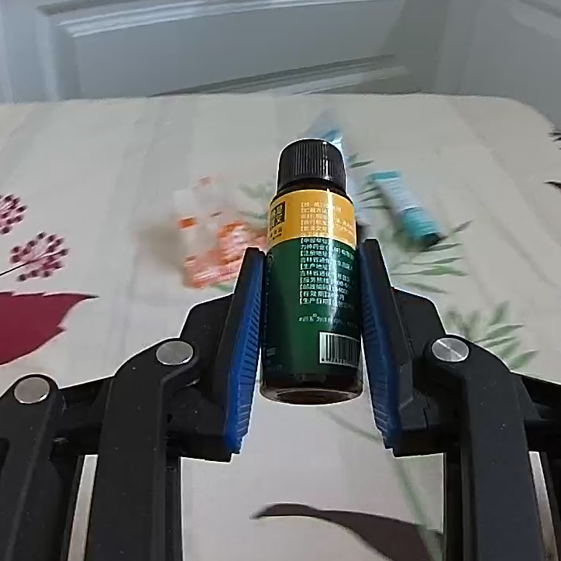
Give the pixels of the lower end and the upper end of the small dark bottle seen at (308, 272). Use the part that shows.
(307, 404) and (309, 139)
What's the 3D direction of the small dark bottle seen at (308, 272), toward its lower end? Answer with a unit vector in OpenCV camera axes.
[-0.04, 0.89, -0.45]
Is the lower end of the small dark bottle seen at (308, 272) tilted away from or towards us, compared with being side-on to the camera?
towards
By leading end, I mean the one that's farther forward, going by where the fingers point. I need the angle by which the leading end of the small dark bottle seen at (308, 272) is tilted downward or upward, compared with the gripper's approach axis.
up by 31°
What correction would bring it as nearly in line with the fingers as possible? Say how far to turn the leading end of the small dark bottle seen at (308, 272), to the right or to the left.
turn it left by 1°
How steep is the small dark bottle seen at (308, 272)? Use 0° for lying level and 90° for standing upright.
15°
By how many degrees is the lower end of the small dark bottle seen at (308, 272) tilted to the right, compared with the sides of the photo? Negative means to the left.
0
